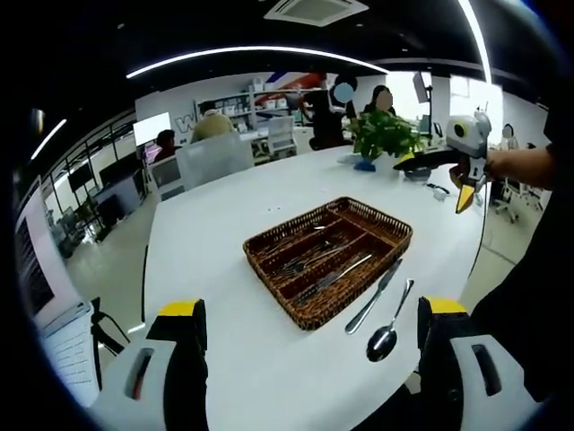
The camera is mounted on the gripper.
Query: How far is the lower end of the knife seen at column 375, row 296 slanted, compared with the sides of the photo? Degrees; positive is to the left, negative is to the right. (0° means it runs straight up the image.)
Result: 34
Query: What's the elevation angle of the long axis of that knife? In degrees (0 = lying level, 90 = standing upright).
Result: 0°.
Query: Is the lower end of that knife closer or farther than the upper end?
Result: Closer.
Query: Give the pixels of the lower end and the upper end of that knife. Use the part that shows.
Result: column 347, row 333 and column 399, row 257
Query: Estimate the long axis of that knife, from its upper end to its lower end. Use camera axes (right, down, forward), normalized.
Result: (-0.72, 0.44, -0.53)
